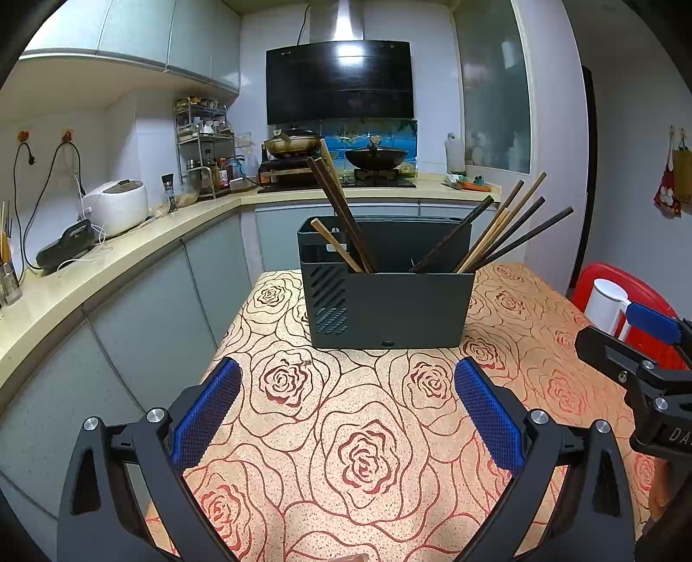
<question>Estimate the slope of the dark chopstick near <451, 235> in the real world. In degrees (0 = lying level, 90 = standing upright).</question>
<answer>52°</answer>
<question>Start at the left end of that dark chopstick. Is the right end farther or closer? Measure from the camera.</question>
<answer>closer</answer>
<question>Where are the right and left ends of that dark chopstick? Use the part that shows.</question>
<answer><491, 196> and <410, 274></answer>
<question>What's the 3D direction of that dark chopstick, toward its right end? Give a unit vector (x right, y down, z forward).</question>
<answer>x=0.48, y=-0.56, z=-0.68</answer>
